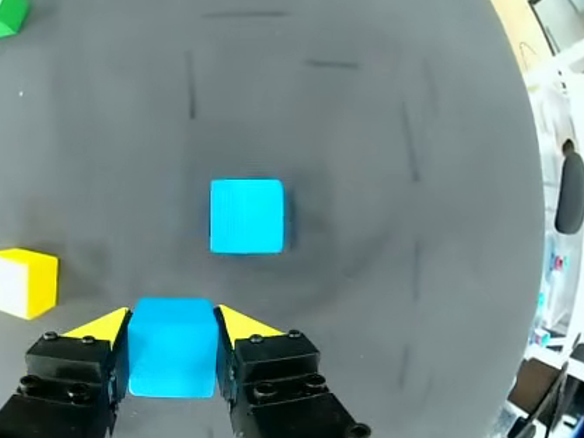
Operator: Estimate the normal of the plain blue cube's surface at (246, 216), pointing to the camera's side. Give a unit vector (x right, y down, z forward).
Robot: [0.25, 0.02, -0.97]
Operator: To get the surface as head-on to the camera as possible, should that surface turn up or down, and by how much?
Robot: Turn it 1 degree up
